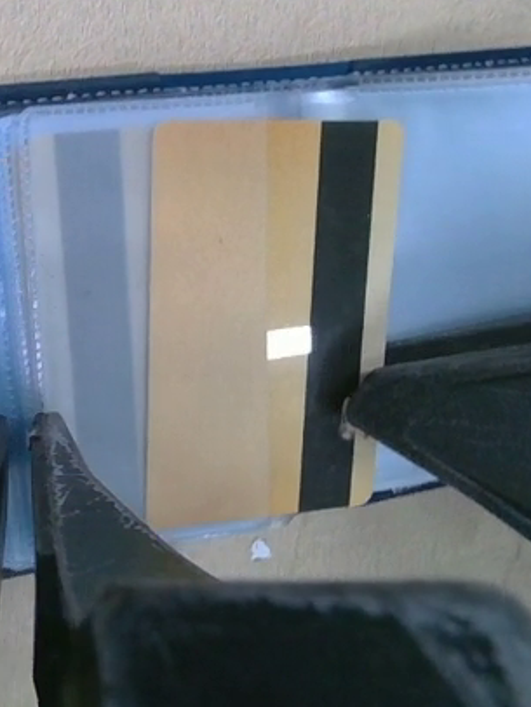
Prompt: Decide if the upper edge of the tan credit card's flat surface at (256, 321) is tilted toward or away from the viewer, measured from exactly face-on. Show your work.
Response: Normal (right, down, forward): [0.41, 0.31, -0.86]
Result: Toward.

